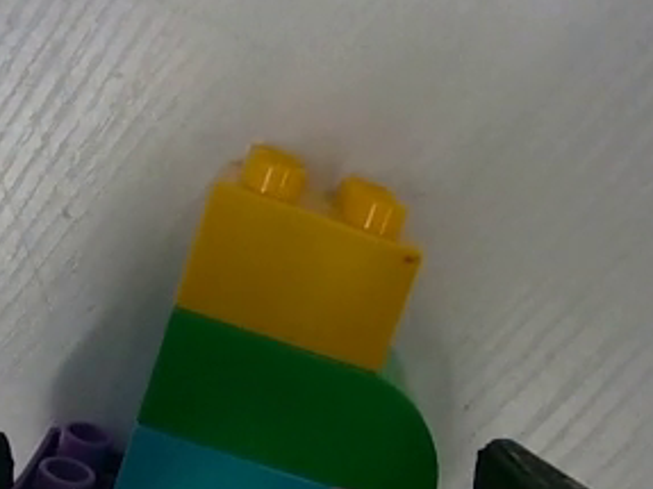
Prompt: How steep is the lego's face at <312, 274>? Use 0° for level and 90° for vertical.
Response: 1 degree

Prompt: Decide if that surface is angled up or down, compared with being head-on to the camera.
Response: down

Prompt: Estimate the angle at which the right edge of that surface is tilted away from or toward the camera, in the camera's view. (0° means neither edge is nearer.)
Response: 2 degrees away

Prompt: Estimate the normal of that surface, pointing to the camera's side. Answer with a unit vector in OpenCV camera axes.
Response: (0.04, 0.17, -0.98)

